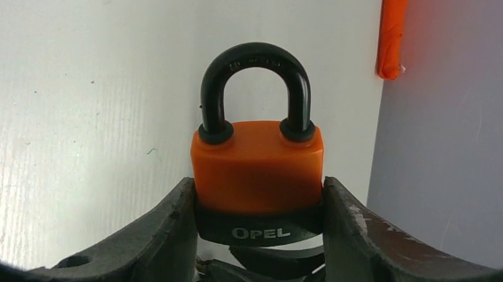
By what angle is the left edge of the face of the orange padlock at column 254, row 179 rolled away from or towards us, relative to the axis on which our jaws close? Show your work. Normal (right, down, forward): x=0.00, y=0.40, z=-0.92
Line between the fingertips: x=1.00, y=-0.01, z=-0.04
Result: 2° towards us.
